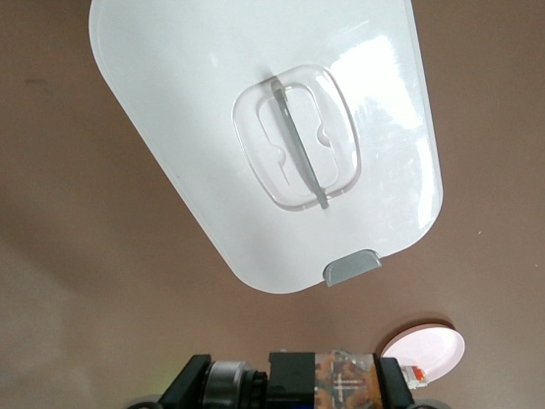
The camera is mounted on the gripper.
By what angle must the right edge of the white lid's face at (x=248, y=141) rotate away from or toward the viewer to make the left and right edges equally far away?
turn it toward the viewer by 1°
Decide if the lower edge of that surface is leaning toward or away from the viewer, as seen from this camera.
away
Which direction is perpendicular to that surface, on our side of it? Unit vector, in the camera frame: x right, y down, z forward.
[0.08, 0.50, -0.87]
